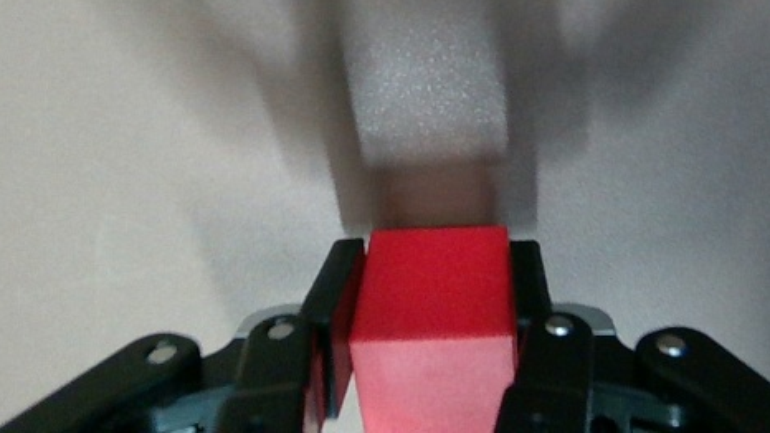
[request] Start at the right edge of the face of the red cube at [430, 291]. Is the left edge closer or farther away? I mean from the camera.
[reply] Farther away.
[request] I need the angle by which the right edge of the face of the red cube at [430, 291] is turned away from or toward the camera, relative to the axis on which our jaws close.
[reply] 3 degrees toward.
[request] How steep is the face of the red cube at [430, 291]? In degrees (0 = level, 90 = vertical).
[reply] 85 degrees.
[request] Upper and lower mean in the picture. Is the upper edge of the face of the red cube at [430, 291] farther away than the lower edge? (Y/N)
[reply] Y
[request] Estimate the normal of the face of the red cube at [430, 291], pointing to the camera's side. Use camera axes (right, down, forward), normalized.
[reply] (-0.13, -0.79, -0.60)
